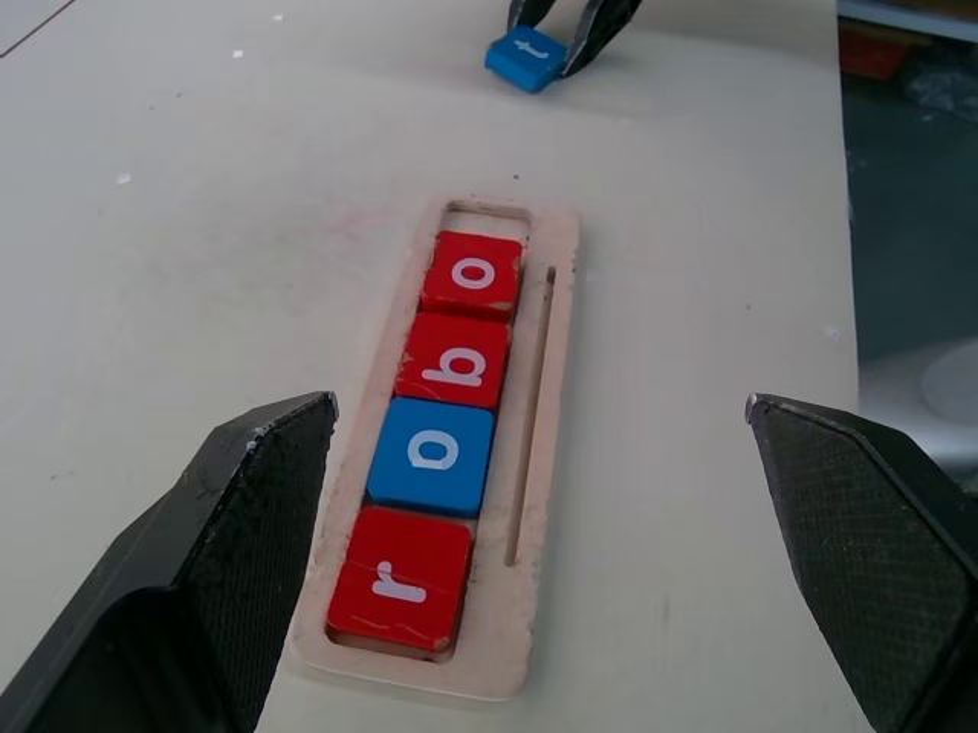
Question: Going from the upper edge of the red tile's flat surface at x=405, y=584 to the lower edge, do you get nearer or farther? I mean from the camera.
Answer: nearer

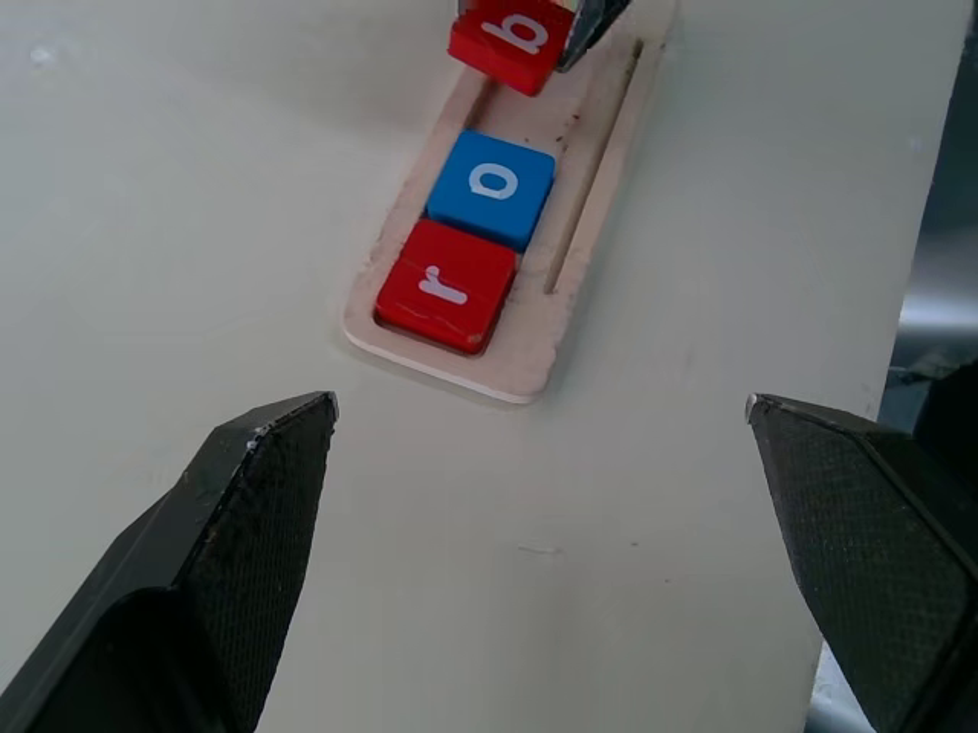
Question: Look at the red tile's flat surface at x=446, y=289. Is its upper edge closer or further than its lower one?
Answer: further

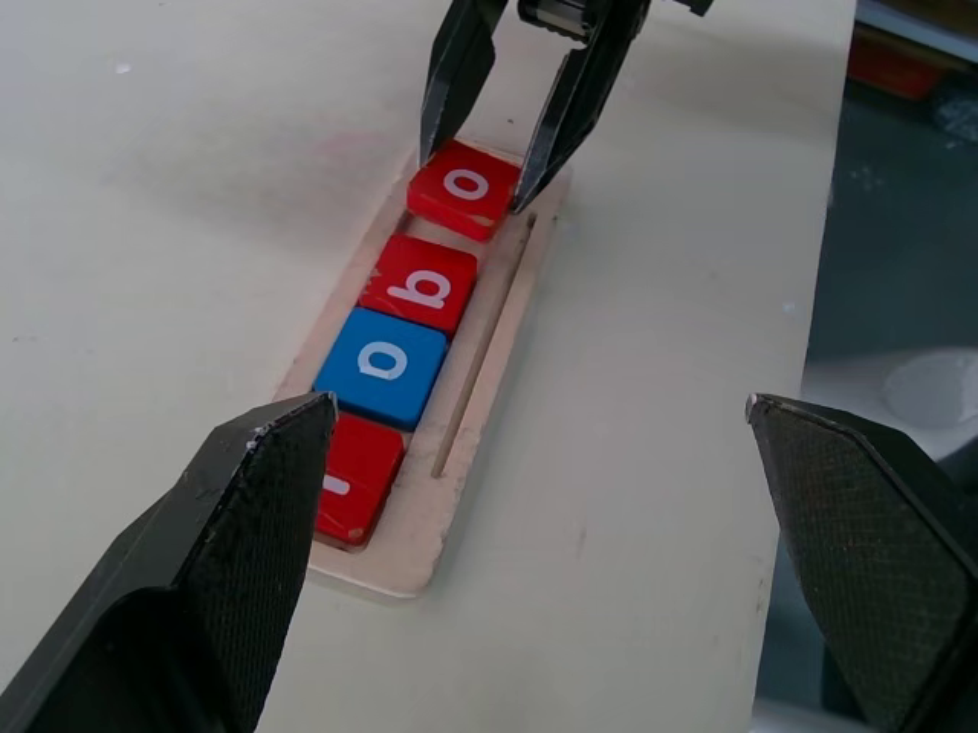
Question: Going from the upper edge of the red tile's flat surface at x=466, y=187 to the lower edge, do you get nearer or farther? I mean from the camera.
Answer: nearer

